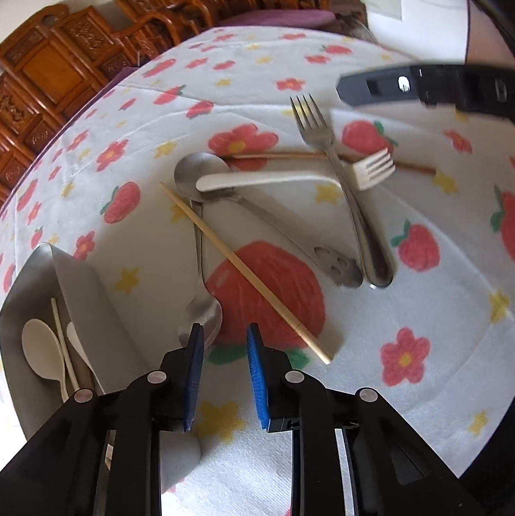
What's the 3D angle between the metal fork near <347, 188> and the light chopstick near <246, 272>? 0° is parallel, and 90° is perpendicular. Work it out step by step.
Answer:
Ends: upper <295, 96>; lower <383, 288>
Axis, lower to upper (right, down, forward): [-0.15, -0.90, 0.40]
Other ends: upper <160, 183>; lower <330, 362>
Other axis, lower to upper: [-0.65, -0.64, 0.41]
Result: 33°.
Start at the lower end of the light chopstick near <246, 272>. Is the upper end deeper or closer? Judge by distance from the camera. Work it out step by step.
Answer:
Ends: upper <160, 183>; lower <330, 362>
Axis, lower to upper (right, down, forward): [-0.65, -0.64, 0.41]
Result: Deeper.
